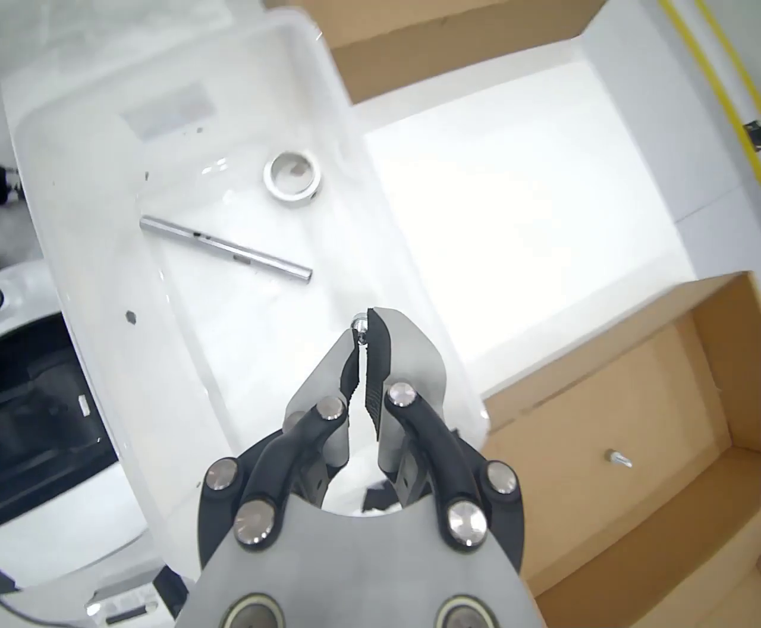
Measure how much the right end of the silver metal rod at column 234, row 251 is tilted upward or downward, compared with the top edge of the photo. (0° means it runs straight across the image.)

18 degrees down.

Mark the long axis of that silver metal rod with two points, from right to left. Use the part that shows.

column 311, row 276 and column 139, row 220

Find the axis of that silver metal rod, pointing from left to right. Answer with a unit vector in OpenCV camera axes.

(0.94, 0.32, 0.09)

